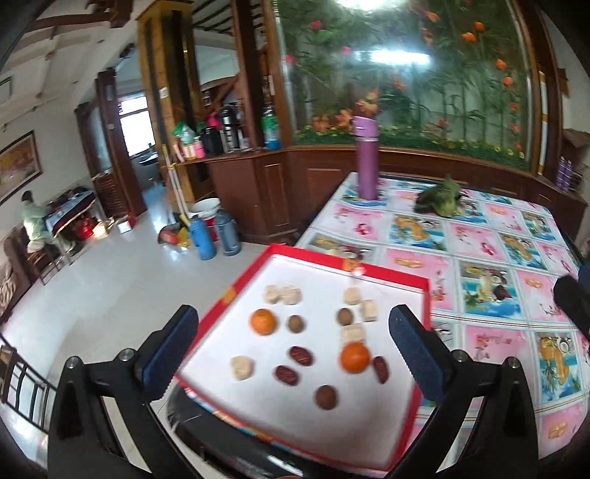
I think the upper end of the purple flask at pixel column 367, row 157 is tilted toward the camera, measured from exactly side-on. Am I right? yep
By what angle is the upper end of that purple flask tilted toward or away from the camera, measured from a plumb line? toward by 1 degree
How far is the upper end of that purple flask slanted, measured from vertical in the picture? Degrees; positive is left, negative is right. 1
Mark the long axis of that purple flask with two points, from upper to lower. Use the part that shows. column 365, row 115 and column 367, row 200
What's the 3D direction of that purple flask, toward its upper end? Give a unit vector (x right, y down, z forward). x=-0.13, y=-0.83, z=-0.55
